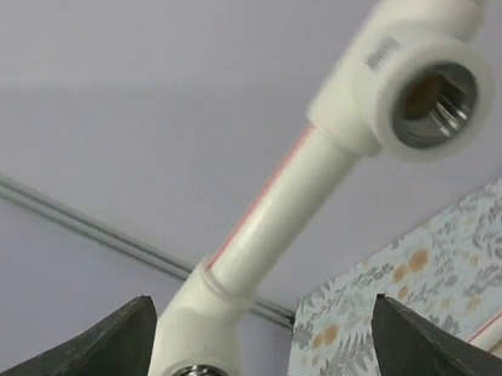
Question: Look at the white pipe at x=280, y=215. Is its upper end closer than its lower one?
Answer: yep

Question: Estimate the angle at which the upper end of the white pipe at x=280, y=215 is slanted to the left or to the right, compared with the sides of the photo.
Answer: 36 deg to the right

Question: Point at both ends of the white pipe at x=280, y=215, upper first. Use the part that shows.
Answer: x=336, y=137 and x=225, y=290

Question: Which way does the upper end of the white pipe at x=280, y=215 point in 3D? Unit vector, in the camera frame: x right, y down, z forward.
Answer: x=0.52, y=-0.77, z=-0.38

